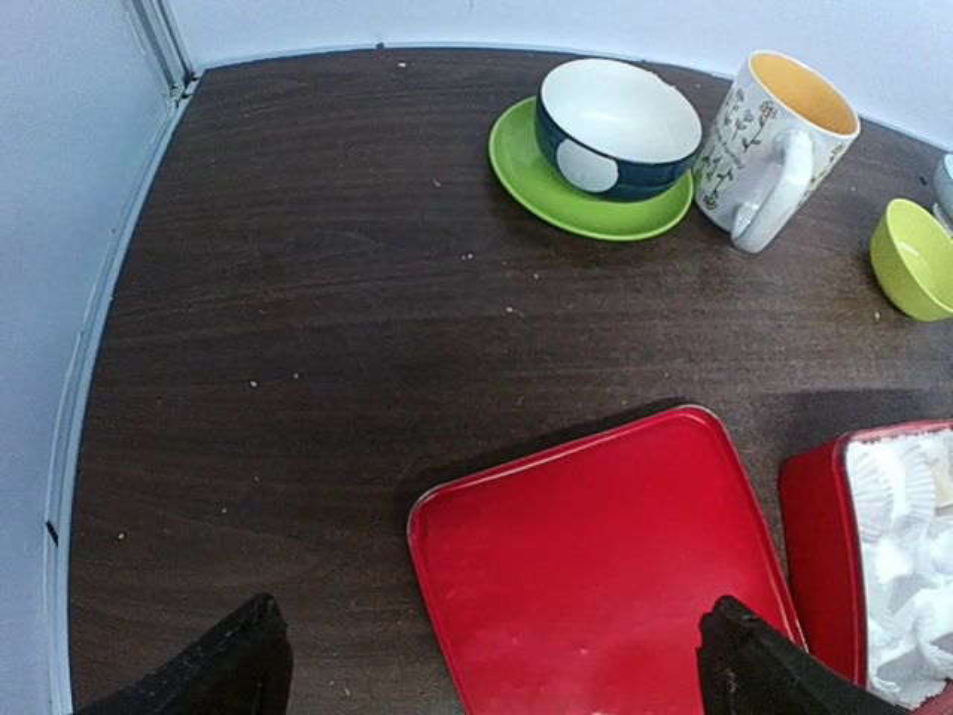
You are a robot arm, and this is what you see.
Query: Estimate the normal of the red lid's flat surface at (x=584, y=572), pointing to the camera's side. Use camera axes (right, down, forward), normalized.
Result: (0.05, -0.40, -0.91)
